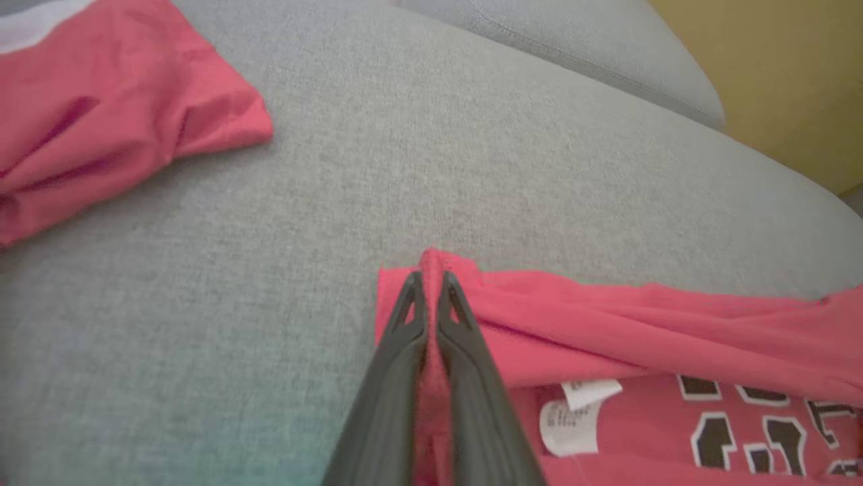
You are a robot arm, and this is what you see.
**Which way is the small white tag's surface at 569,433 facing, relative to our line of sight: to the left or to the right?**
Right.

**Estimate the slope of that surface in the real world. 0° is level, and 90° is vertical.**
9°.

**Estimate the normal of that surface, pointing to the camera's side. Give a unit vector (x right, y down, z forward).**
(0.34, -0.35, -0.87)

